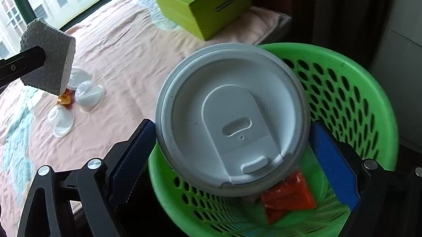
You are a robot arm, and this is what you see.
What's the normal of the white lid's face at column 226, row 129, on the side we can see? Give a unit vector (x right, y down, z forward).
(-0.12, -0.02, -0.99)

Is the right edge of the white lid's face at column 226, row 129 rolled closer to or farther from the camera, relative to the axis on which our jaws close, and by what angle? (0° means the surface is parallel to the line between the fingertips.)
closer to the camera by 1°

